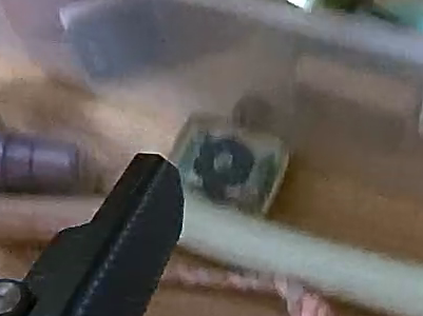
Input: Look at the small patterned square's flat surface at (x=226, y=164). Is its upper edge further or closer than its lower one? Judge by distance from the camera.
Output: Further
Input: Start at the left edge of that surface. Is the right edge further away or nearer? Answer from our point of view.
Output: Nearer
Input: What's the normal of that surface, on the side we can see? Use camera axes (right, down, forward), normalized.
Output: [-0.29, -0.51, -0.81]
